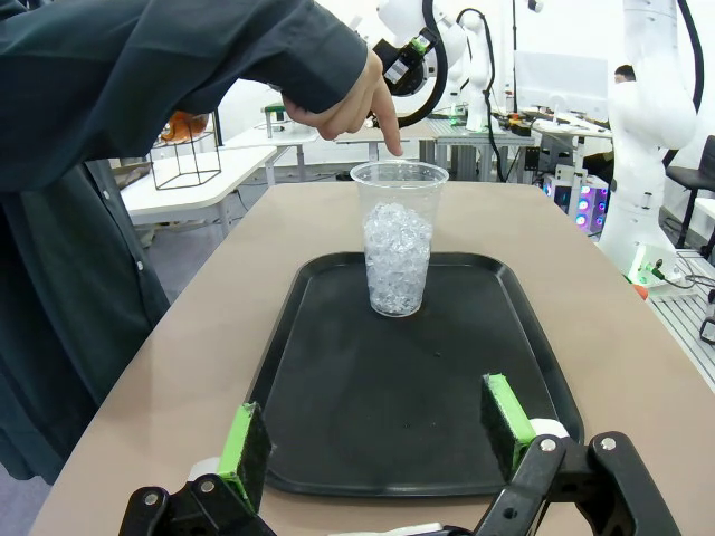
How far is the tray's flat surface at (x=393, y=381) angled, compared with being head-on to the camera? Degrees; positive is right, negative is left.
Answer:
0
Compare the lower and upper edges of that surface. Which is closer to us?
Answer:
Lower.
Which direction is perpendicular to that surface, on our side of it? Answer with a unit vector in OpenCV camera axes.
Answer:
(-0.05, -0.87, -0.49)
